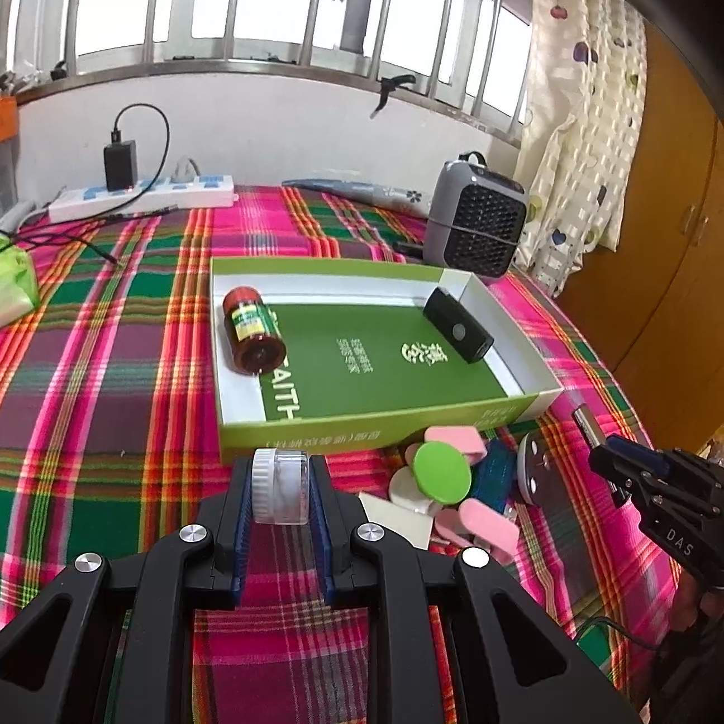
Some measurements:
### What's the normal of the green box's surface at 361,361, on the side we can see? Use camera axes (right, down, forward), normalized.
(0.28, -0.69, -0.67)

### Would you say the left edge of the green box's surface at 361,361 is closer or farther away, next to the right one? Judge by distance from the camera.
closer

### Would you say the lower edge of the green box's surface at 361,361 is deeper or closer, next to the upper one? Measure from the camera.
closer

